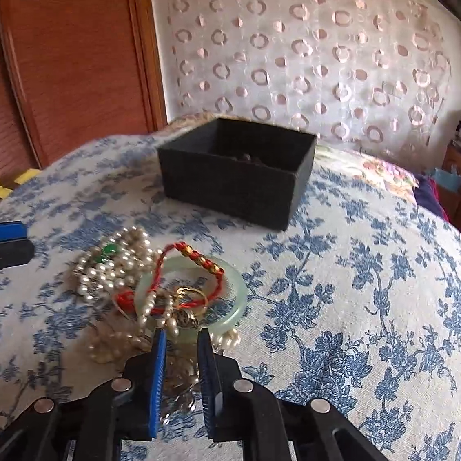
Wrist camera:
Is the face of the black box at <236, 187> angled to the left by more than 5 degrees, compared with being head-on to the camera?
Yes.
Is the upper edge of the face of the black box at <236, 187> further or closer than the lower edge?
Closer.
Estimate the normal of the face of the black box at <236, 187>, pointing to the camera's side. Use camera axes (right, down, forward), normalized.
(-0.43, 0.58, -0.69)
